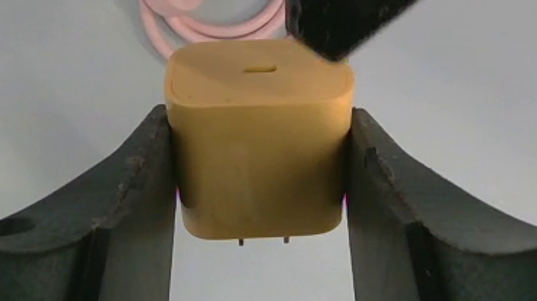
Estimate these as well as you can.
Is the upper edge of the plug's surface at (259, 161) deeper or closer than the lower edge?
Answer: closer
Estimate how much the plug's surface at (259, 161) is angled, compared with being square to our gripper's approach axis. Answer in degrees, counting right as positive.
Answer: 3
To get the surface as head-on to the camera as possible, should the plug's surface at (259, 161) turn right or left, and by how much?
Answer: turn it left by 2°
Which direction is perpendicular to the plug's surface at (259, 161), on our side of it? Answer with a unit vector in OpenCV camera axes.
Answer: x=0.05, y=0.54, z=-0.84
